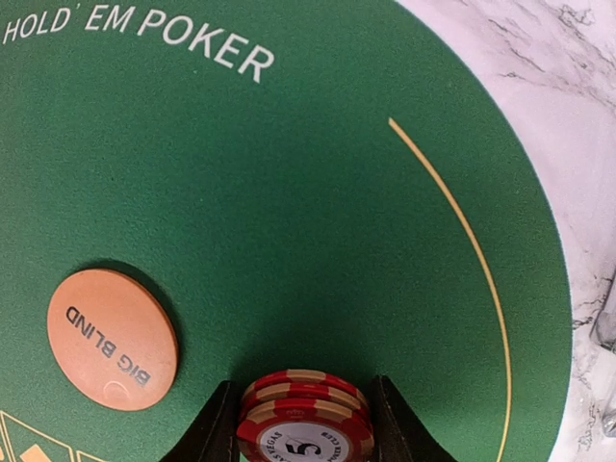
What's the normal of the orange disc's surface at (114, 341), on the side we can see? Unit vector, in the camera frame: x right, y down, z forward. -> x=0.06, y=0.04, z=-1.00
